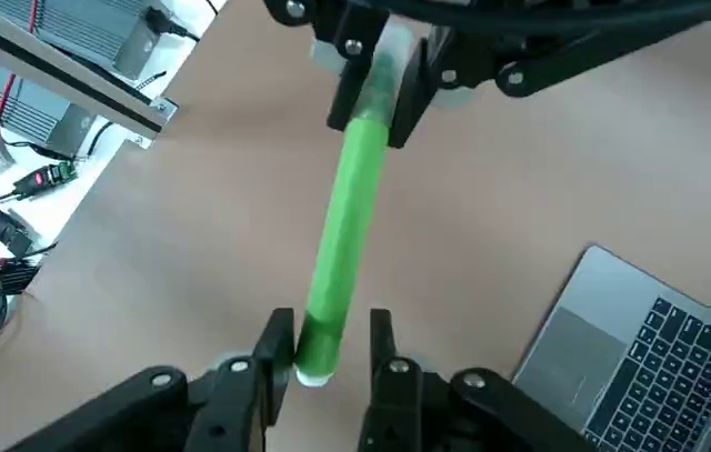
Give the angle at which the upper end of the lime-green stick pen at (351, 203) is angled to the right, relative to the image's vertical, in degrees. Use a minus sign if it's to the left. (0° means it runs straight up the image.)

13

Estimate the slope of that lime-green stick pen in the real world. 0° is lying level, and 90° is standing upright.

3 degrees

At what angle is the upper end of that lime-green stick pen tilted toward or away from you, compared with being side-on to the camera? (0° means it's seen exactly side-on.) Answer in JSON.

{"direction": "away", "degrees": 4}

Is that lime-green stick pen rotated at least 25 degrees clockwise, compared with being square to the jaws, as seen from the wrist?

no

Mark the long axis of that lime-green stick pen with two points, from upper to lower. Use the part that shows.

(393, 24) and (309, 385)

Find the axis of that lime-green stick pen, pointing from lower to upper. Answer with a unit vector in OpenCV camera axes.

x=0.22, y=-0.97, z=0.01

